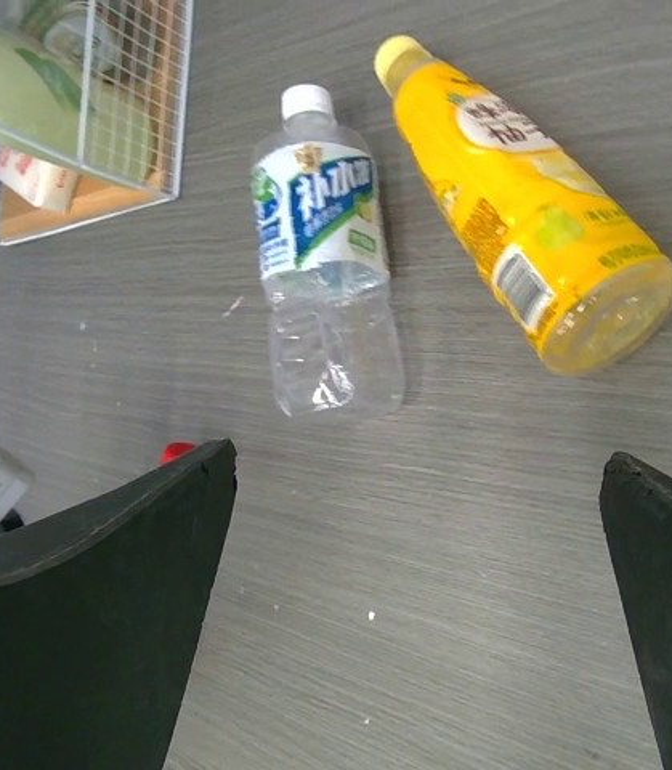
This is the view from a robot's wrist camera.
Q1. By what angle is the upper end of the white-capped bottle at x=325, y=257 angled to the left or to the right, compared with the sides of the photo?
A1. Left by 6 deg.

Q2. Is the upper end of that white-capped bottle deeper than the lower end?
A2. Yes.

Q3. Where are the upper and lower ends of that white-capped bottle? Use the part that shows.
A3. x=306, y=84 and x=342, y=415

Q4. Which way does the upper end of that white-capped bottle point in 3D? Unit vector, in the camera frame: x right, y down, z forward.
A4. (-0.11, -0.99, 0.13)

